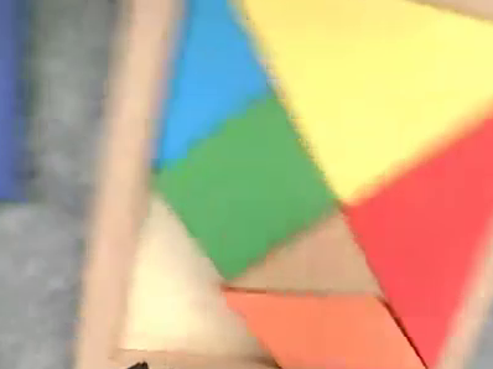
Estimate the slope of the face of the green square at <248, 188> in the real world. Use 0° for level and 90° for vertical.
2°
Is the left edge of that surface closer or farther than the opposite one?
closer
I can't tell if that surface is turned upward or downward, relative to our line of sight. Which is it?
down
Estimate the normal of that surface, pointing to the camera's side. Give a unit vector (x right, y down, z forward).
x=0.30, y=0.21, z=-0.93
